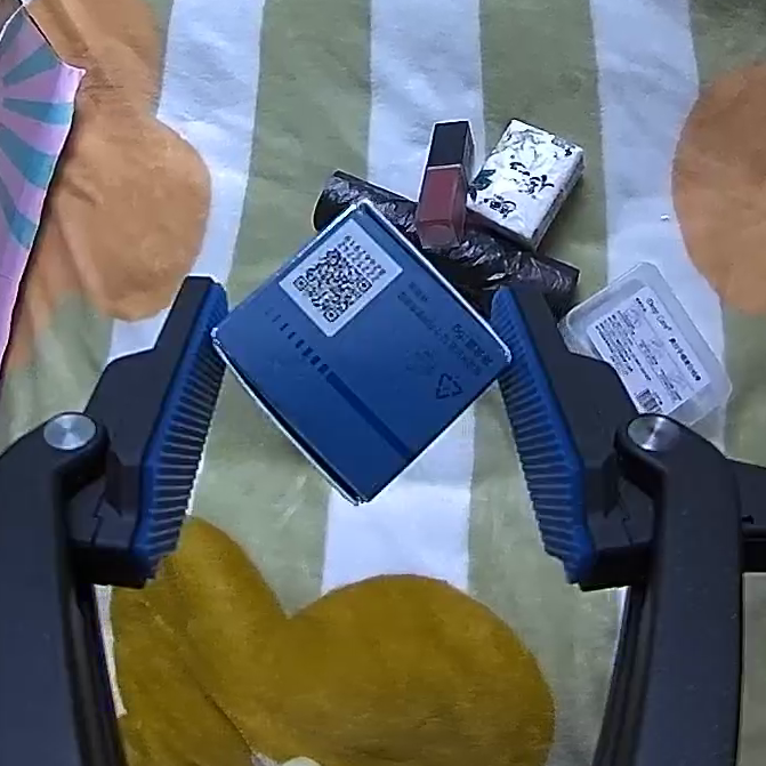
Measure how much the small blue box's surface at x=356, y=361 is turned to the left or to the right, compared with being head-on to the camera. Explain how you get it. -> Normal (right, down, forward): (-0.01, -0.03, -1.00)
Result: 3 degrees to the left
